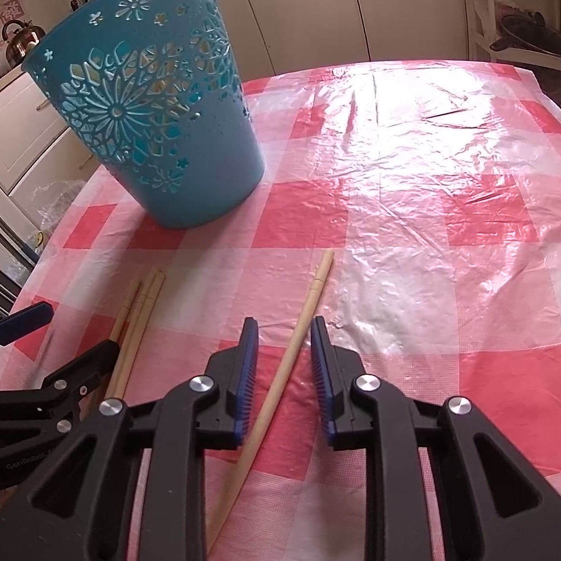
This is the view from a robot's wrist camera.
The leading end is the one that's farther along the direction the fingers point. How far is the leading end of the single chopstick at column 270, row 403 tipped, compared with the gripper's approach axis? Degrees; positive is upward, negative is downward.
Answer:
43
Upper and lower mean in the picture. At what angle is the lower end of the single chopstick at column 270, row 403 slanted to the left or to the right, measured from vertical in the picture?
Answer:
23° left
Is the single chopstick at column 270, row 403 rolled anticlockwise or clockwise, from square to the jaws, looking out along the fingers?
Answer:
clockwise
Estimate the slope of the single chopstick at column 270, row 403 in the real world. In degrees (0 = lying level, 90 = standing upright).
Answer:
0°
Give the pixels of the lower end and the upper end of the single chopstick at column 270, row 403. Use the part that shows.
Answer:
column 203, row 549 and column 331, row 248
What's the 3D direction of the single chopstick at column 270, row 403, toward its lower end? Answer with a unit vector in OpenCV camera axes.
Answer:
x=-0.37, y=0.83, z=-0.42
